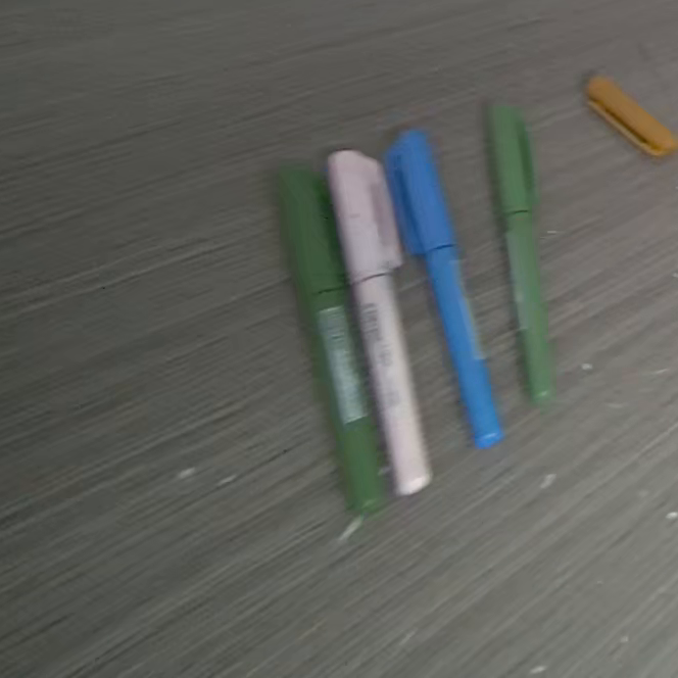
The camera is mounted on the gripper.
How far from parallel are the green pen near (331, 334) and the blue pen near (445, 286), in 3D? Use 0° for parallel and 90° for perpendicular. 1 degree
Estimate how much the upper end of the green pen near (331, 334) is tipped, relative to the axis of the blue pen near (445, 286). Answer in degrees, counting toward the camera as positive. 0
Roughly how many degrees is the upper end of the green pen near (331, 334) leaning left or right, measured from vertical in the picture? left by 12 degrees
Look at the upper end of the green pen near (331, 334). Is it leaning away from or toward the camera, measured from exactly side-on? away
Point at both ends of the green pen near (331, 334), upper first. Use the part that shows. (294, 164) and (370, 513)
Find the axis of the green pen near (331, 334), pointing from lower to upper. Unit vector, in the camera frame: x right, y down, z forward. [-0.28, -0.91, 0.31]
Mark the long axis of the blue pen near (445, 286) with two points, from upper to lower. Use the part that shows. (399, 133) and (493, 444)
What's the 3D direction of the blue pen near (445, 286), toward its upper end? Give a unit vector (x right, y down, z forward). [-0.29, -0.91, 0.31]
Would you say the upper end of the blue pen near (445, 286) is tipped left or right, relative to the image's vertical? left
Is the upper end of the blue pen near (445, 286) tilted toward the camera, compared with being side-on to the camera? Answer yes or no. no
